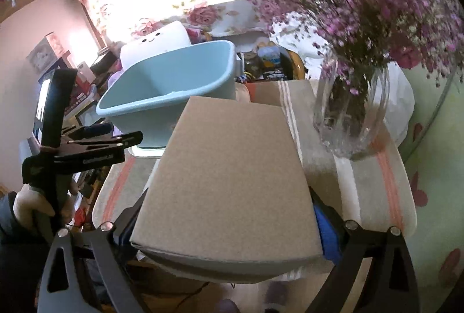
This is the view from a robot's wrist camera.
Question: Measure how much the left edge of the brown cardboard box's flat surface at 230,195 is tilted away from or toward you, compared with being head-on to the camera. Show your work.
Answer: Normal (right, down, forward): x=0.10, y=-0.67, z=-0.73
Result: toward by 6°

